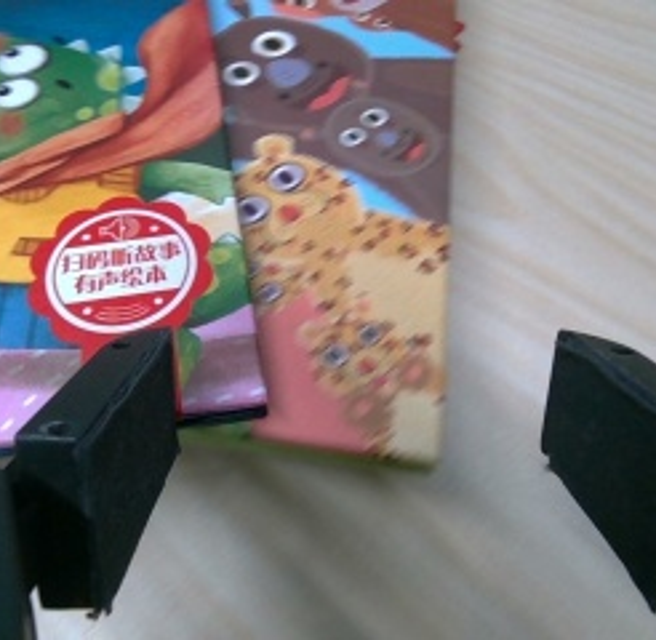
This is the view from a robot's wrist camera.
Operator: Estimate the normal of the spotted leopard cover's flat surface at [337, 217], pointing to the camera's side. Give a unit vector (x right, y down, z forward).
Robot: (0.06, -0.49, -0.87)
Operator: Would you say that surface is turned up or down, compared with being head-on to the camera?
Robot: Up.
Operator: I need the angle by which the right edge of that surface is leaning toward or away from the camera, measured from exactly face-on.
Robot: 5° away from the camera.
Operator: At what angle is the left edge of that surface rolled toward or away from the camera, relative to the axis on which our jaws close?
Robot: 1° toward the camera.
